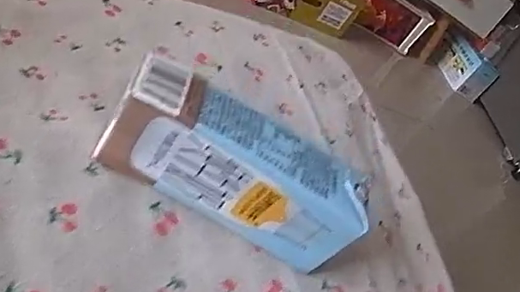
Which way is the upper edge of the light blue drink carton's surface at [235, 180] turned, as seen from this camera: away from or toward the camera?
Toward the camera
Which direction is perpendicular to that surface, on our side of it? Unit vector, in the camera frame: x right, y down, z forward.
[-0.11, 0.64, -0.76]
